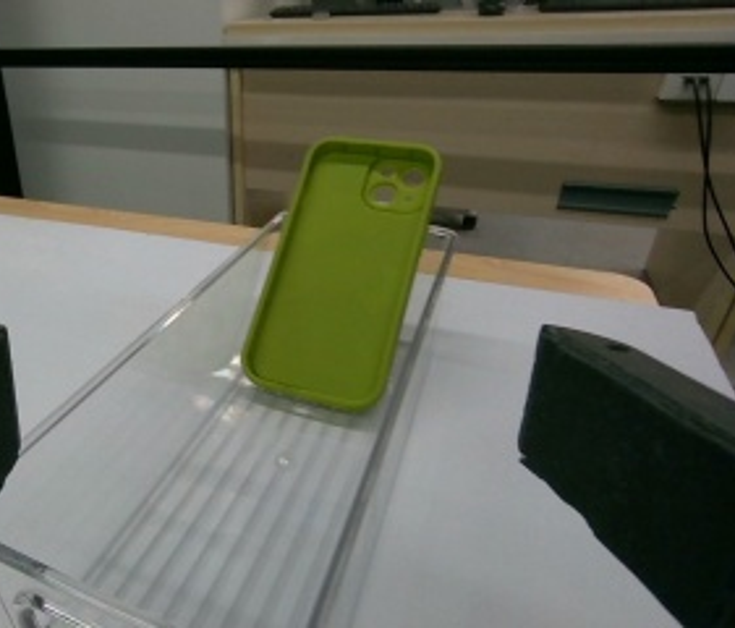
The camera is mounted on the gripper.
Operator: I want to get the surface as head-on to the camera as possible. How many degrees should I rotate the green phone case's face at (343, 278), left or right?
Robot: turn it right by 5°
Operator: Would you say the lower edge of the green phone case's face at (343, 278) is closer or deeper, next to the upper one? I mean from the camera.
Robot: closer
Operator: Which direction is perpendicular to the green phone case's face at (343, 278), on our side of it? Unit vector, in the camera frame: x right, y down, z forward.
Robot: (-0.04, -0.36, -0.93)
